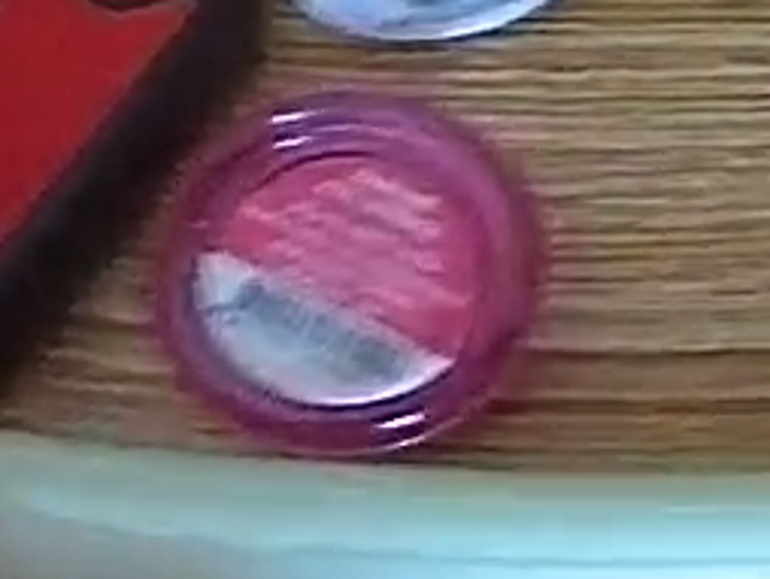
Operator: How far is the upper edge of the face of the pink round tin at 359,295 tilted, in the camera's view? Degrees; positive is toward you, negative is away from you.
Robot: -18
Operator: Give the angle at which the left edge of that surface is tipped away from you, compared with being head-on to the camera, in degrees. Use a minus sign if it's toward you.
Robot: 4
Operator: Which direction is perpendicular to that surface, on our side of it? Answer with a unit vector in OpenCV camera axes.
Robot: (-0.05, -0.32, -0.95)
